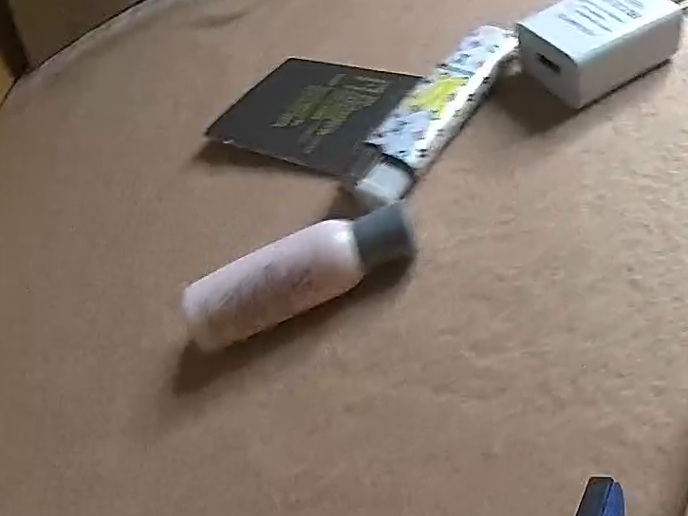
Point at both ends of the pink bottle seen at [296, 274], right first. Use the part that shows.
[408, 224] and [188, 329]
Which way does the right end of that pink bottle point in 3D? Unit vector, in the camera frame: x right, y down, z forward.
(0.92, -0.37, -0.14)
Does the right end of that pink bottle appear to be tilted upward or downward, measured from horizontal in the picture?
Up.
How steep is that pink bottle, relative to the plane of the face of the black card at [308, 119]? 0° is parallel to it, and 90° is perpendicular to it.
1°.
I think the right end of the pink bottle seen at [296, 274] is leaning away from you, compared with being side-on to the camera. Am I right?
Nope.
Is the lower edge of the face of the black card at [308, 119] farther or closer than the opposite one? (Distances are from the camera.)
Closer.
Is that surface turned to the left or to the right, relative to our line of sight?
Left.
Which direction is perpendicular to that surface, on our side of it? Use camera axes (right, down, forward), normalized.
(-0.33, -0.55, -0.77)
